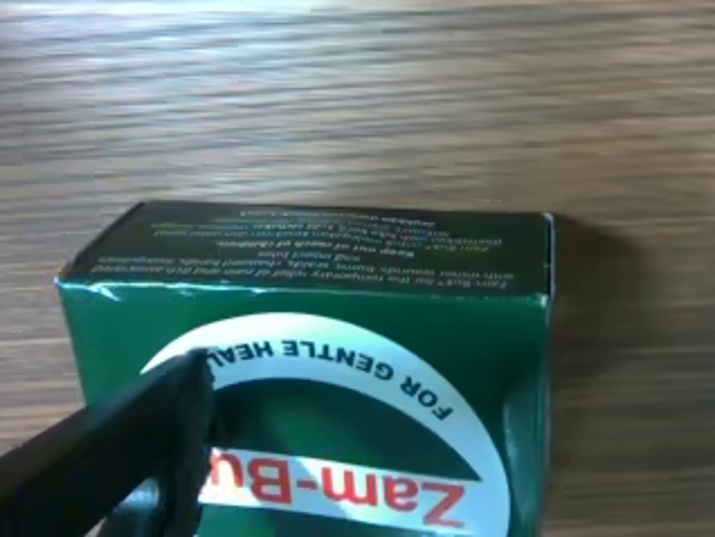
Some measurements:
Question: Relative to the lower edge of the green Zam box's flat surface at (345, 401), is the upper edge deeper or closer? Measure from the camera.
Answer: Closer.

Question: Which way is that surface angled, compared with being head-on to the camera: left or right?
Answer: Left.

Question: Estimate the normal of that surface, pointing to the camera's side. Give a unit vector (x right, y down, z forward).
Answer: (-0.25, 0.46, -0.85)

